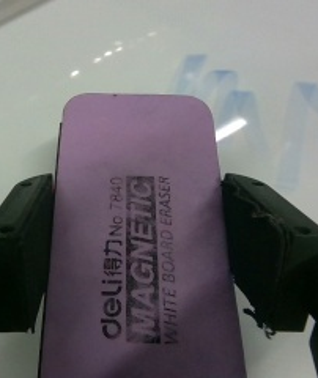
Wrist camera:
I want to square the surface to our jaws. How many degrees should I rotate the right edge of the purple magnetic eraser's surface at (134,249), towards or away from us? 0°
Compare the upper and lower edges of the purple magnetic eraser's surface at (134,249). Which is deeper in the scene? upper
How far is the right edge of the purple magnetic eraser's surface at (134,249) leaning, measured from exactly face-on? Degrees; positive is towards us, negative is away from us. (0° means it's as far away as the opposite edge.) -5
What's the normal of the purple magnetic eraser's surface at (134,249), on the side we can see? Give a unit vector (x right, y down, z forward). x=0.14, y=-0.43, z=-0.89
